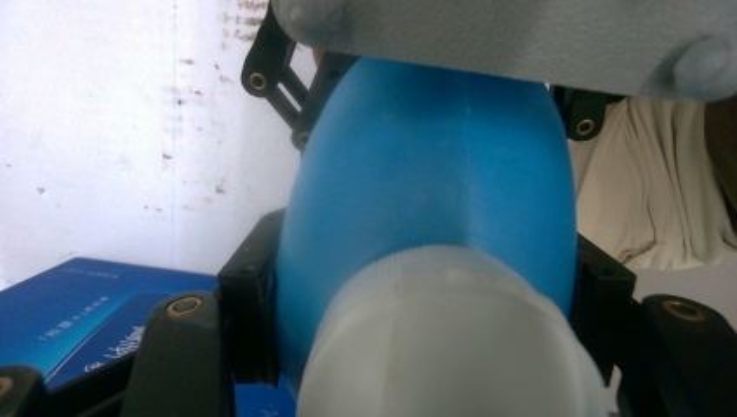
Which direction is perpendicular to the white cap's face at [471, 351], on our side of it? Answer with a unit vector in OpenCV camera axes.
[-0.01, -0.49, -0.87]

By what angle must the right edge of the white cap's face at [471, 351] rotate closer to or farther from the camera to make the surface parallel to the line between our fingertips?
turn it 1° farther from the camera

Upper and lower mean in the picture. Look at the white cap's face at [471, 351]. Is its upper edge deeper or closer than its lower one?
deeper

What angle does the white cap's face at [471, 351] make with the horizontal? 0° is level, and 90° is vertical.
45°

